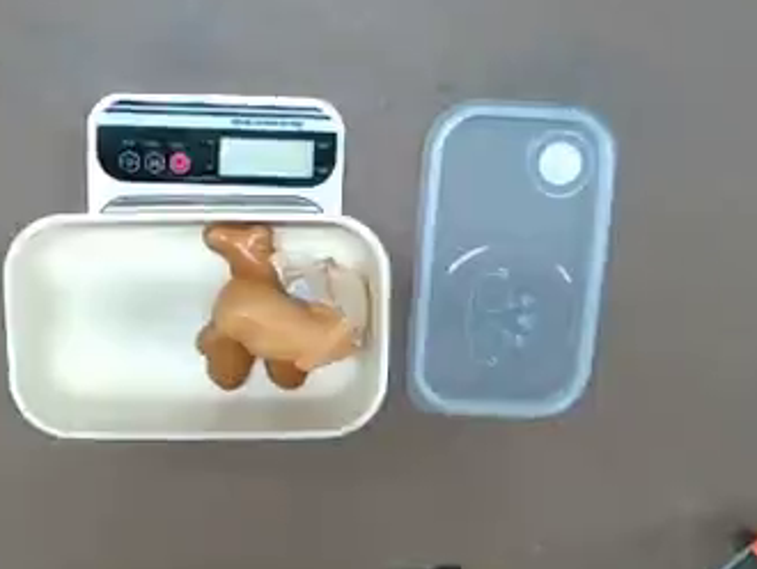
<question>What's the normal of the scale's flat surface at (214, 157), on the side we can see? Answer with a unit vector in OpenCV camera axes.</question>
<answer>(0.16, 0.14, -0.98)</answer>
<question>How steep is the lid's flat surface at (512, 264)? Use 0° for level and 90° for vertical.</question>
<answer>0°</answer>
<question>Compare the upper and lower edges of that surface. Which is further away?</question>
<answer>The lower edge</answer>
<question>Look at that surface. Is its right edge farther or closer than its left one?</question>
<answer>Farther</answer>
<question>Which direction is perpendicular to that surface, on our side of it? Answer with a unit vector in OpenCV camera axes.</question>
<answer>(0.14, 0.17, -0.98)</answer>
